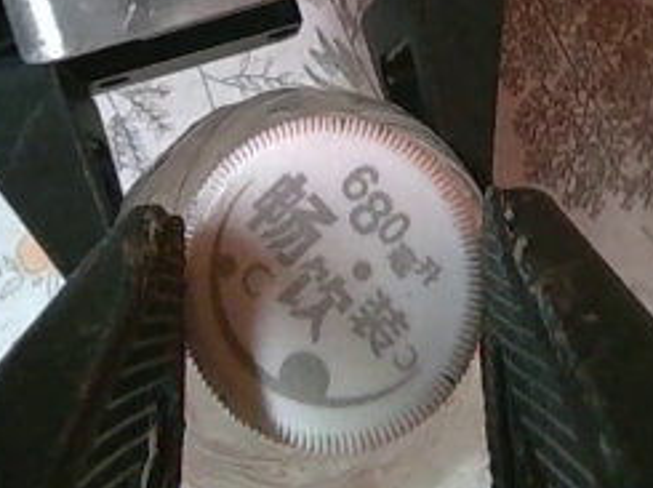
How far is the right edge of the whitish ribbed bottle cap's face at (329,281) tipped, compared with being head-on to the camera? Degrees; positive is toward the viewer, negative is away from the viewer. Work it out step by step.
Normal (right, down, forward): [0.05, 0.19, -0.98]
Result: -3
